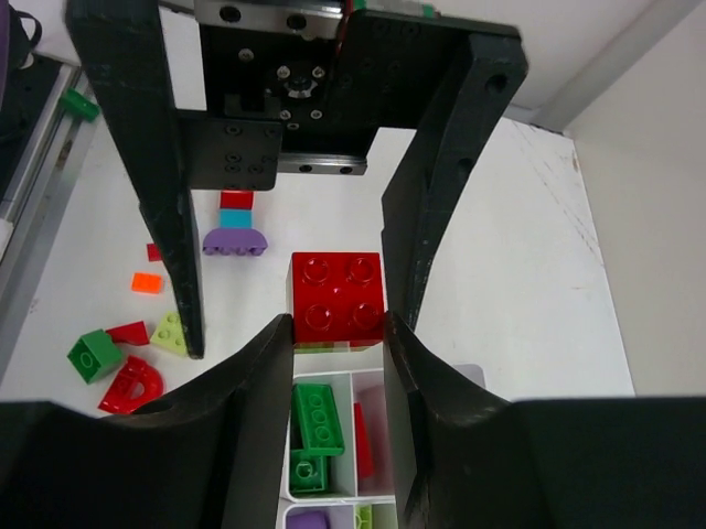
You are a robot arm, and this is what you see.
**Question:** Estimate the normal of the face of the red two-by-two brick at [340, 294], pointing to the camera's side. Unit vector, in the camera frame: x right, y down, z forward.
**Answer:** (0.17, -0.32, -0.93)

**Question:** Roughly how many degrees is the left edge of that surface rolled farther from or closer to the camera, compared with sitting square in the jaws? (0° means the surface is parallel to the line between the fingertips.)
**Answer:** closer by 11°

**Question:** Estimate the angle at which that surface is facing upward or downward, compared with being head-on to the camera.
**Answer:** up by 15°

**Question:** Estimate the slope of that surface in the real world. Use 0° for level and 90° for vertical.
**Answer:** 11°

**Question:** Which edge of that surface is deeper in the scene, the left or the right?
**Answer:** right

